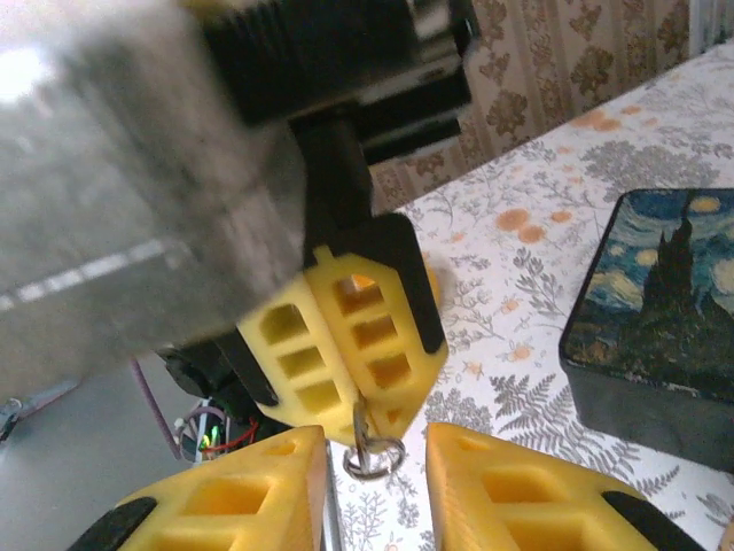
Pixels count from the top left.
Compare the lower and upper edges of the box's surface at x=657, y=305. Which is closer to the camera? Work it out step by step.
Normal (right, down, forward): [-0.41, -0.69, -0.59]
Result: Lower.
